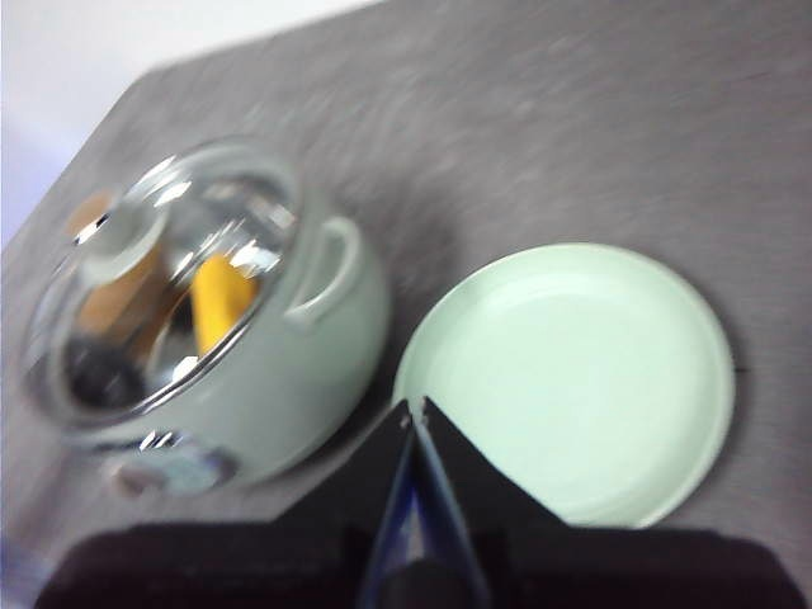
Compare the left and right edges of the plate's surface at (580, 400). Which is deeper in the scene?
Left
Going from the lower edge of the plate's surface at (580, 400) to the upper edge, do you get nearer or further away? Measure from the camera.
Further away
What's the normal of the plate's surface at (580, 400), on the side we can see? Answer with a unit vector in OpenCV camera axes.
[-0.47, -0.50, -0.73]
